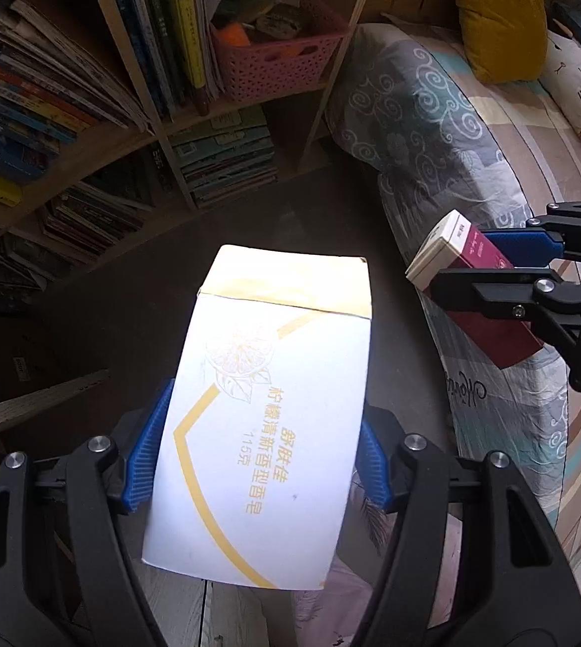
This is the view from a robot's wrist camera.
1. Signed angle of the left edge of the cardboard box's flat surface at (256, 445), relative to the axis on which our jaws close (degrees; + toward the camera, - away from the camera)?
-3
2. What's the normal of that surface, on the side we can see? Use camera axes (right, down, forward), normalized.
(0.07, -0.36, -0.93)
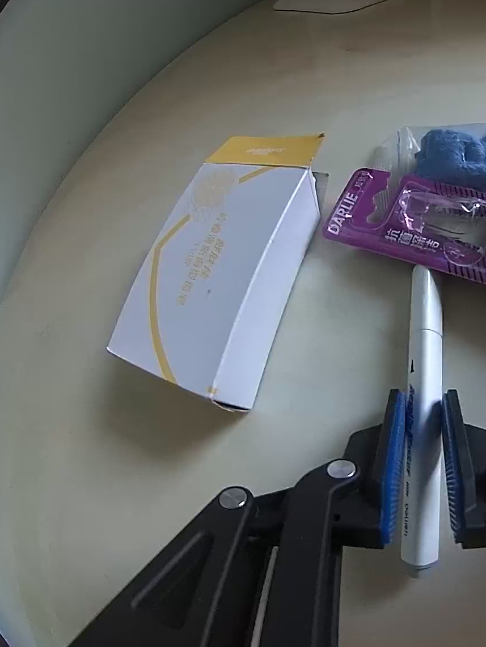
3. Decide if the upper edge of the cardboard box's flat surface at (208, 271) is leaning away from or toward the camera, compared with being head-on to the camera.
Away from the camera.
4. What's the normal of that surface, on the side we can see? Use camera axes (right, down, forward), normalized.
(-0.41, -0.34, -0.85)
